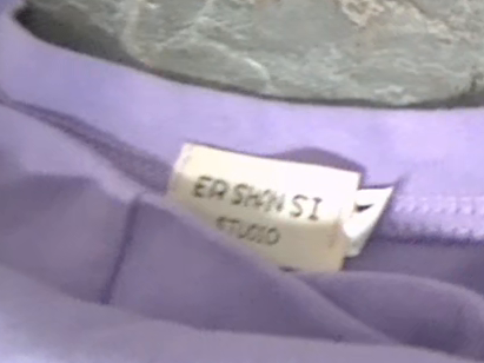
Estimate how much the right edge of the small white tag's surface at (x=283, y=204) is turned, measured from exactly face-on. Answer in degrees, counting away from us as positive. -37
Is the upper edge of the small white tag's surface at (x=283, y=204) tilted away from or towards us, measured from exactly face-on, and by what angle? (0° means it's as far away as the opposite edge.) 7 deg away from us
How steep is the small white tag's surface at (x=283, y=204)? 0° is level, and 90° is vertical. 3 deg
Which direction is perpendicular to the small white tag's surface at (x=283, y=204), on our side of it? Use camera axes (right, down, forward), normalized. [-0.63, -0.12, -0.76]
